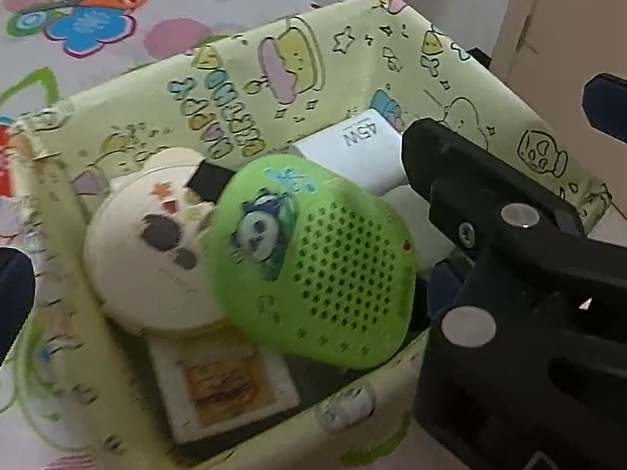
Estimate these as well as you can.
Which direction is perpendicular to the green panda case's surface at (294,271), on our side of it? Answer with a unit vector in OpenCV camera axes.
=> [0.57, -0.24, -0.79]
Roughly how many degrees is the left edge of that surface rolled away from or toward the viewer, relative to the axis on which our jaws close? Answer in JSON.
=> {"direction": "toward", "degrees": 25}
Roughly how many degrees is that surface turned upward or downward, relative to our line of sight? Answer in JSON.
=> {"direction": "up", "degrees": 12}
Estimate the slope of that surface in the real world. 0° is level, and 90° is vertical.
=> 32°
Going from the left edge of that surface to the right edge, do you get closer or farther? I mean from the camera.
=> farther
